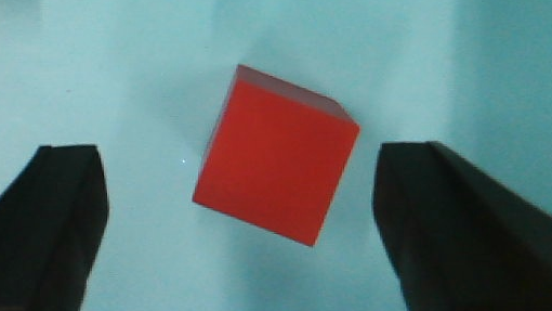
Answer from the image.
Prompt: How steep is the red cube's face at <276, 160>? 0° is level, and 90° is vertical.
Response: 3°

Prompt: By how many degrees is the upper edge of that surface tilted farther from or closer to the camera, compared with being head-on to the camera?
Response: 15° closer to the camera

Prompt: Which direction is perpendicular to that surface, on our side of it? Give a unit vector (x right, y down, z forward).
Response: [0.04, 0.25, -0.97]

